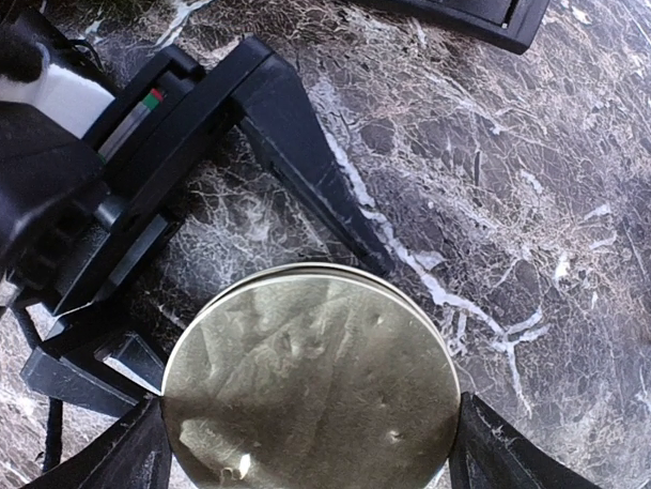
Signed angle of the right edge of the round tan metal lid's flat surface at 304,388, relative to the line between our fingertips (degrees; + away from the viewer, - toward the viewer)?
-3
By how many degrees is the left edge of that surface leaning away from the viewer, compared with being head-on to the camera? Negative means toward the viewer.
4
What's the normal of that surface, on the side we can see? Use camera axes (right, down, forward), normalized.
[0.00, 0.05, -1.00]
